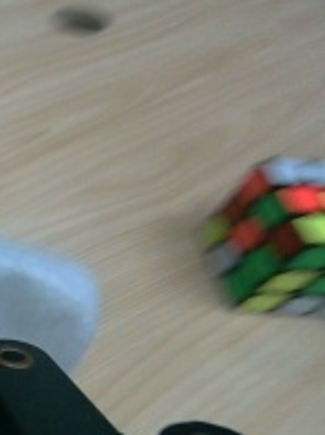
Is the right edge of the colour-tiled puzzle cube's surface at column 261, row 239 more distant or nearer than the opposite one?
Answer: nearer
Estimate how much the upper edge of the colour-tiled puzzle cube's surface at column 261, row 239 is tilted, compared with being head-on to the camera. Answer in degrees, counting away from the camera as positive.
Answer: 6
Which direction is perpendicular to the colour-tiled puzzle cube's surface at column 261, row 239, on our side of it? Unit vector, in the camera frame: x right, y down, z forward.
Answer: [-0.87, -0.08, -0.49]
